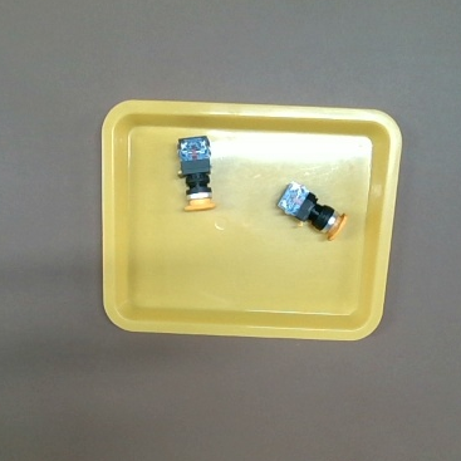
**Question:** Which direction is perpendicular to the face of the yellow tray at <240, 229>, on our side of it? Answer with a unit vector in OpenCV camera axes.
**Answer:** [0.00, 0.08, -1.00]

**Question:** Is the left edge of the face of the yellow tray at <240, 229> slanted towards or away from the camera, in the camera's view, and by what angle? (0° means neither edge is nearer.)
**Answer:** Towards by 1°.

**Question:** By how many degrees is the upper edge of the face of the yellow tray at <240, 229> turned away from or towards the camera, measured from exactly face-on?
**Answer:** Towards by 5°.

